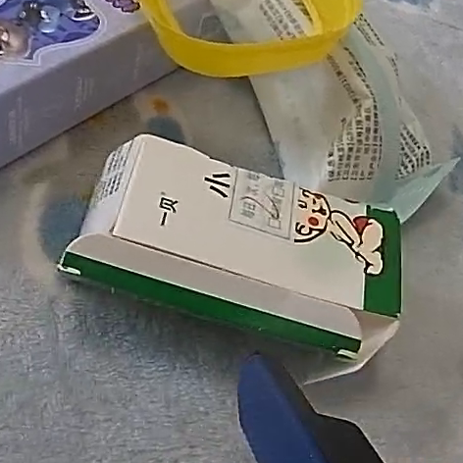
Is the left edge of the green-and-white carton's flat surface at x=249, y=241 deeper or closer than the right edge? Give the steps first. Normal (right, down, forward): x=0.28, y=-0.54, z=-0.79
Result: Closer.
